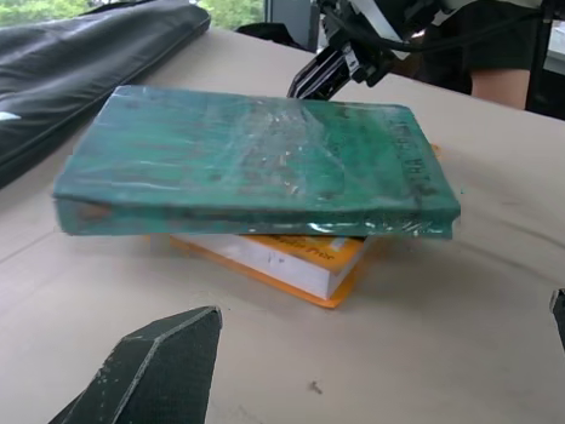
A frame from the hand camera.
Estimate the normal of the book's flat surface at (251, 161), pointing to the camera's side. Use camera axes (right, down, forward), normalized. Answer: x=0.04, y=-0.83, z=-0.56
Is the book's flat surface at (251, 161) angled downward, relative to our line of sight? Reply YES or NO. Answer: NO
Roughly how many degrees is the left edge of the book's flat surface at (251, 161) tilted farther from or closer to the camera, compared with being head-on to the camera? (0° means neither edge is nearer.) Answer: 1° closer
